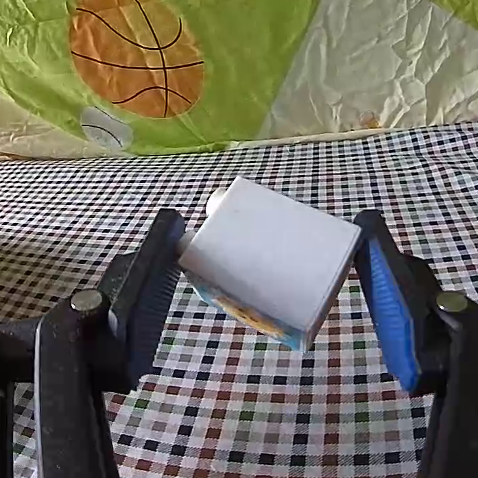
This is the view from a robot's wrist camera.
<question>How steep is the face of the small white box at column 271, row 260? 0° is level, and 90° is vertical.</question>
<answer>33 degrees</answer>
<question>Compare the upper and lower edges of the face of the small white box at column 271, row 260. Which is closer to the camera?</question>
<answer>the lower edge</answer>
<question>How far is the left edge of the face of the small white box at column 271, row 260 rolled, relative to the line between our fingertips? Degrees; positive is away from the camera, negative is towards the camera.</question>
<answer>5</answer>
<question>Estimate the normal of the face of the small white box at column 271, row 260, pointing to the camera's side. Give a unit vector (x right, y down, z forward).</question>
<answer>x=-0.13, y=-0.39, z=-0.91</answer>
